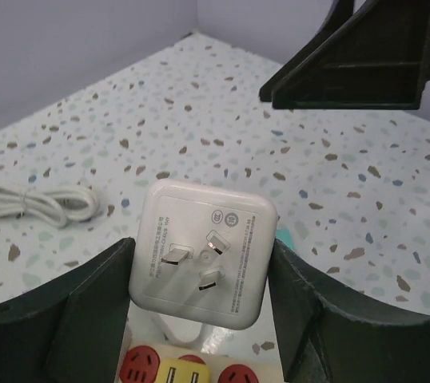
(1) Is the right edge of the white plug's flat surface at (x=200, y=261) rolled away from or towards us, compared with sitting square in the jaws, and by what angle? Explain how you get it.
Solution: Normal (right, down, forward): [-0.07, -0.07, -0.99]
Line between the fingertips: [1.00, 0.00, 0.01]
Result: 5 deg towards us.
